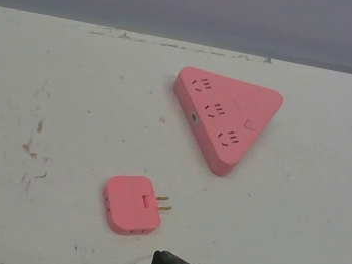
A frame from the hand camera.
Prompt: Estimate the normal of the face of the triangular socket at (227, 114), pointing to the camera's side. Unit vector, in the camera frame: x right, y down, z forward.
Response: (0.23, -0.54, -0.81)

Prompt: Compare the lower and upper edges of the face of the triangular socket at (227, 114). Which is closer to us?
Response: Lower

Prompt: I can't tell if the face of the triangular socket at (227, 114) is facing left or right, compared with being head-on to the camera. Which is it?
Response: Right

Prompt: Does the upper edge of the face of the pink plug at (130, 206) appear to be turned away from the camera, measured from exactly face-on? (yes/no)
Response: Yes

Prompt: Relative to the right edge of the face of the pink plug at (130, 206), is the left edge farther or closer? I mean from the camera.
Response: Closer

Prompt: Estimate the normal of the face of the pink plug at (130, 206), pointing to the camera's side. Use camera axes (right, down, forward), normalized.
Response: (0.42, -0.56, -0.71)

